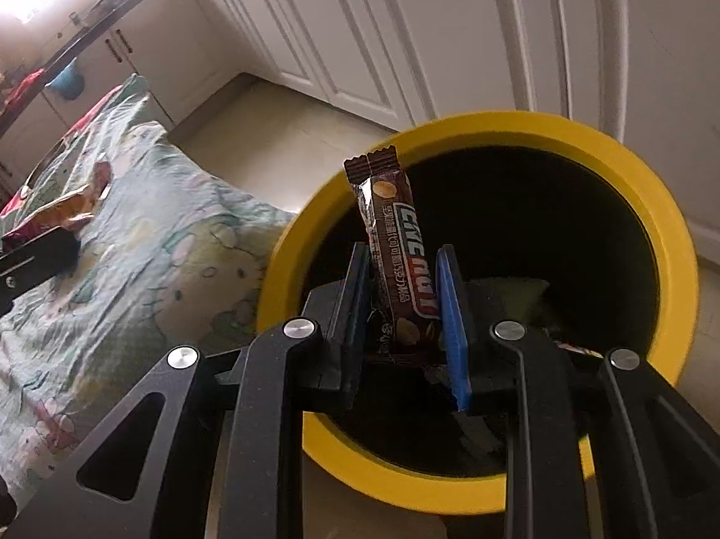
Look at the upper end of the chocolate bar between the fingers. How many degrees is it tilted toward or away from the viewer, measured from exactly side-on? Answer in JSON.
{"direction": "away", "degrees": 23}

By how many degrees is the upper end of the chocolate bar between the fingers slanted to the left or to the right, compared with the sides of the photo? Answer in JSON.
{"direction": "left", "degrees": 11}

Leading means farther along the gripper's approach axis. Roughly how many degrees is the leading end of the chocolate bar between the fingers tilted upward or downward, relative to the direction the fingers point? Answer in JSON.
{"direction": "up", "degrees": 40}

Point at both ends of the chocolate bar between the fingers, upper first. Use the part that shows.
column 377, row 148 and column 418, row 354

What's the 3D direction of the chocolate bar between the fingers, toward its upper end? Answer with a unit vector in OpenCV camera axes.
x=-0.13, y=-0.93, z=0.34

